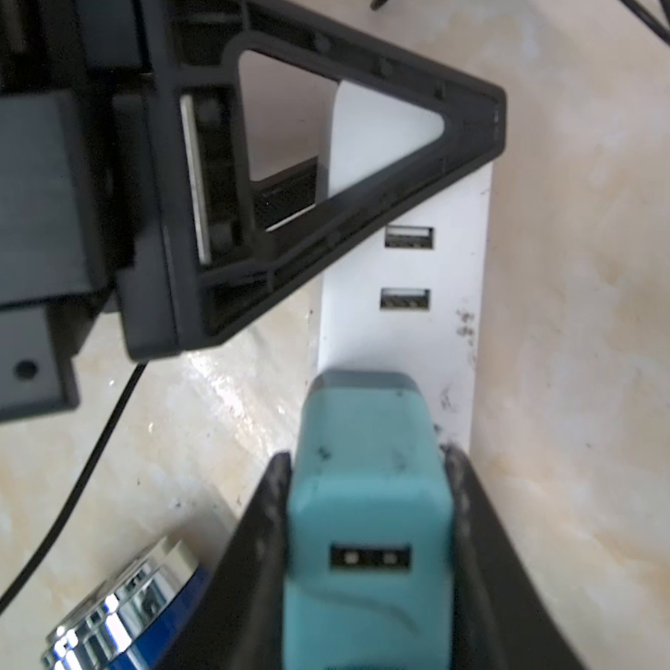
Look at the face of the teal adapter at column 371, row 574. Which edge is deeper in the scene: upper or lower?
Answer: Lower.
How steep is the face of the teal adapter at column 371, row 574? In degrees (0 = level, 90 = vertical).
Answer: 13°.
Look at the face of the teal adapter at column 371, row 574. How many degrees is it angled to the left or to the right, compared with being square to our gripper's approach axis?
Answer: 3° right.
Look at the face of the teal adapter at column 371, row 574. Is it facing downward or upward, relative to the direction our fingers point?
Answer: Up.
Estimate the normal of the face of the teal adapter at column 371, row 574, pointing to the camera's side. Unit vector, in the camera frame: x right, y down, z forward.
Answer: (-0.01, 0.25, -0.97)
